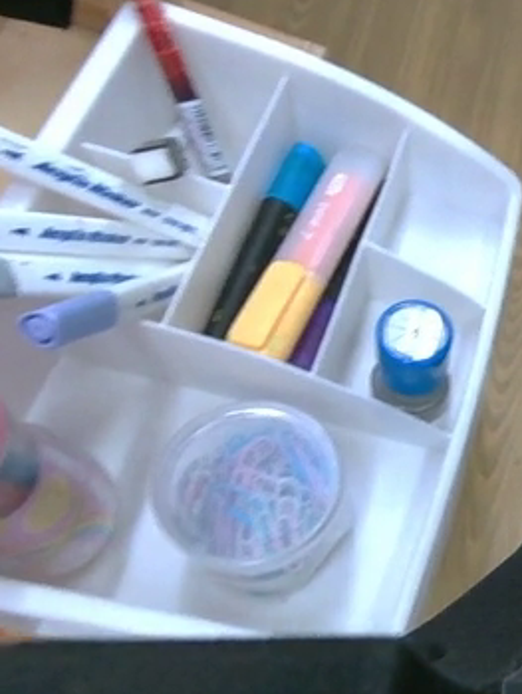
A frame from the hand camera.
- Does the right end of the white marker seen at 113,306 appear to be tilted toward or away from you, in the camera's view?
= Away.
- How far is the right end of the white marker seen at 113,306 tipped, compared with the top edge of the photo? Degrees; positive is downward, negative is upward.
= -20
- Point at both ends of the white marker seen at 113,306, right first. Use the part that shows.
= 193,277 and 25,337
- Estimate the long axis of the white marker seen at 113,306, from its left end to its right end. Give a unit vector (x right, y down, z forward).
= (0.40, -0.27, 0.88)
